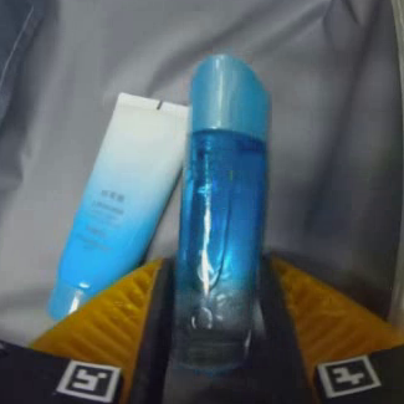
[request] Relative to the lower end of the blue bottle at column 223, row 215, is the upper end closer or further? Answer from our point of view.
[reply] further
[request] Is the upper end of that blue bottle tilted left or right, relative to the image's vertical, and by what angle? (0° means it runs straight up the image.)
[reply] 5° right
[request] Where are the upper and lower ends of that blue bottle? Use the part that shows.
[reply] column 237, row 55 and column 208, row 372
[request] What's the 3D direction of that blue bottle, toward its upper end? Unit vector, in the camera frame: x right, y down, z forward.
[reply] [0.09, -0.98, 0.17]
